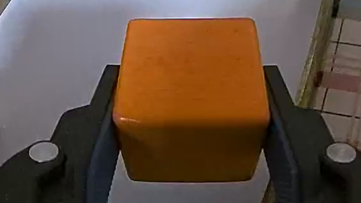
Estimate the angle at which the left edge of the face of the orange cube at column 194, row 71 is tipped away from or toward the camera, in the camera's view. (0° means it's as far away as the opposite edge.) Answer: 0 degrees.
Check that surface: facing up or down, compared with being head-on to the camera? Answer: Up.
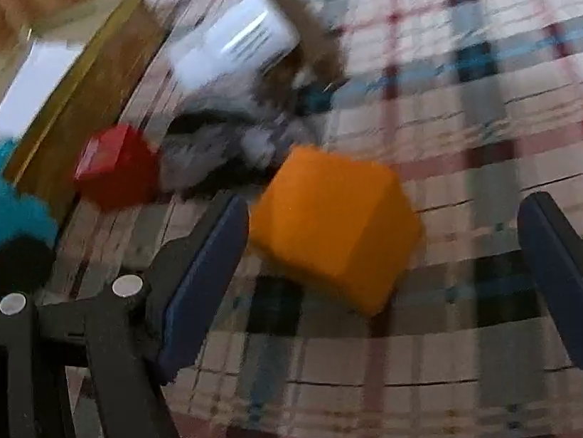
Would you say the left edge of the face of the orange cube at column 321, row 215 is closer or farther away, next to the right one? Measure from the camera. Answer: Farther away.
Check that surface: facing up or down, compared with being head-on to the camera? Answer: Up.
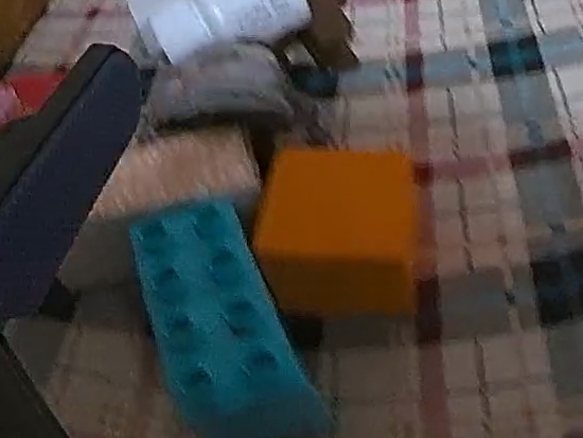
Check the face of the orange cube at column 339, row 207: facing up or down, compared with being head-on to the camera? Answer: Up.
